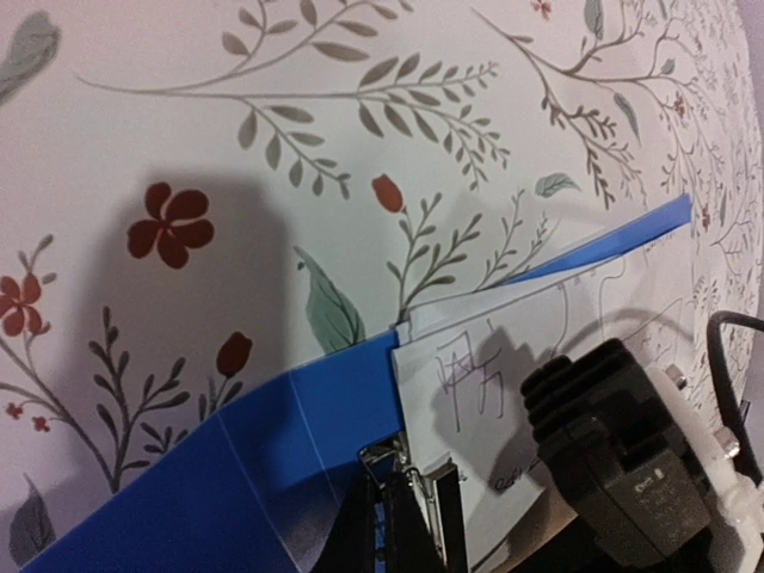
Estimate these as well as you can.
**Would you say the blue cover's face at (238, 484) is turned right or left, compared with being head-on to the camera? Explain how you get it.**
Normal (right, down, forward): [0.46, 0.10, -0.88]
Result: Right

